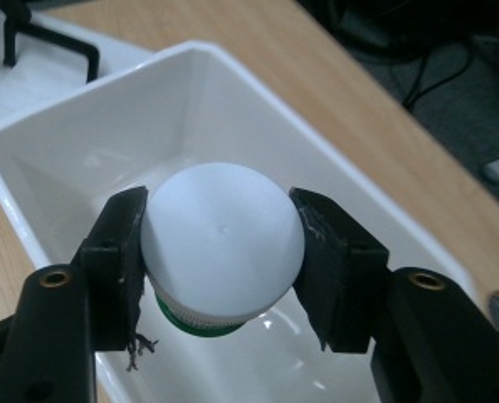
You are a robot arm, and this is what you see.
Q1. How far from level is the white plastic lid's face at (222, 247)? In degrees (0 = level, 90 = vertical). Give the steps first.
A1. Normal (right, down, forward): (0.15, -0.45, -0.88)
Up: (0.24, -0.48, -0.84)
Result: 6 degrees.

